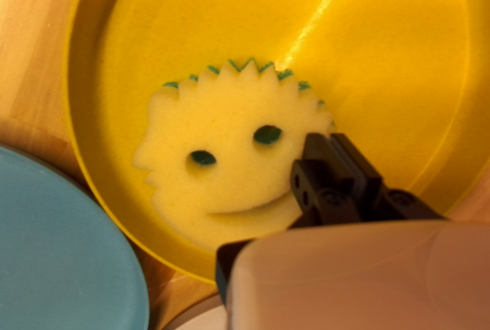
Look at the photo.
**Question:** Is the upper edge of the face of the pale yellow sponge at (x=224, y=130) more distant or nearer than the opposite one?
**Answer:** nearer

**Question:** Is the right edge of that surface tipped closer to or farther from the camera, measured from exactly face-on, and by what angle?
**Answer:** farther from the camera by 2°

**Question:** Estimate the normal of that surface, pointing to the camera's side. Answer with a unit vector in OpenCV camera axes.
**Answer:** x=0.10, y=0.34, z=-0.93

